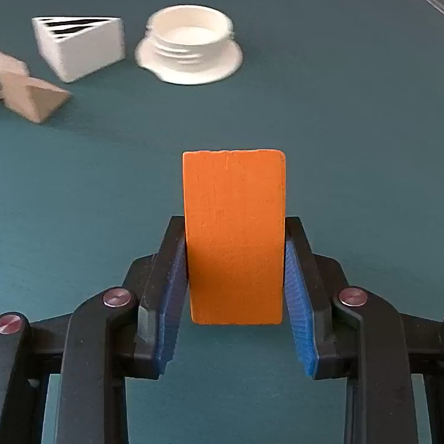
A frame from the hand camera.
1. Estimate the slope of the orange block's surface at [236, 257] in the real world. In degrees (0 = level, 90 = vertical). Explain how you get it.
Normal (right, down, forward): x=-0.05, y=0.36, z=-0.93
Up: x=0.07, y=-0.50, z=-0.86
Result: 52°
